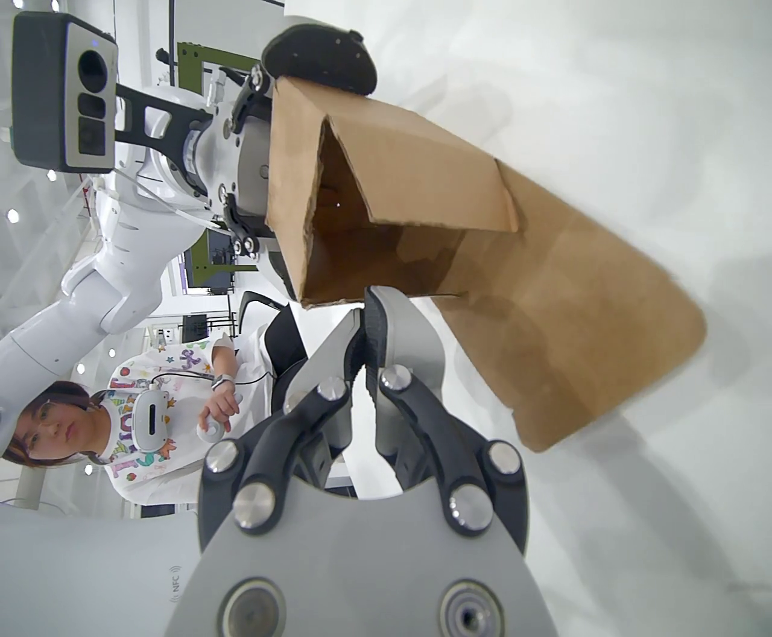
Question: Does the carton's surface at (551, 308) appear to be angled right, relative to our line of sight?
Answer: No

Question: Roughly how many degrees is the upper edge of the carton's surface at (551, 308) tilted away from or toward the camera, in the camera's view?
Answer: Toward the camera by 5 degrees

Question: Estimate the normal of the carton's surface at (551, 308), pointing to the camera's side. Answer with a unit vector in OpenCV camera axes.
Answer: [-0.83, 0.10, -0.55]

